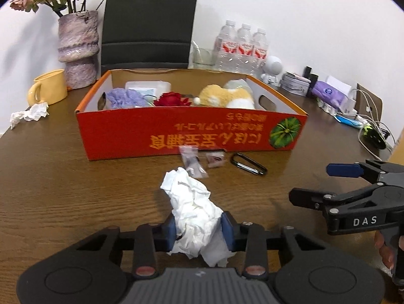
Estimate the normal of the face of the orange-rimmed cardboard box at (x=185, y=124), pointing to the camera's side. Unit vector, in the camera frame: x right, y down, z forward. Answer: x=0.25, y=0.63, z=-0.74
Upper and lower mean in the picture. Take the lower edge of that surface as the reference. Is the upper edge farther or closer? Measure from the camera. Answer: closer
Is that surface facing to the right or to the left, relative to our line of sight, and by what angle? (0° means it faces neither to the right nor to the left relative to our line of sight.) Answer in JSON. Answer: {"direction": "right", "degrees": 12}
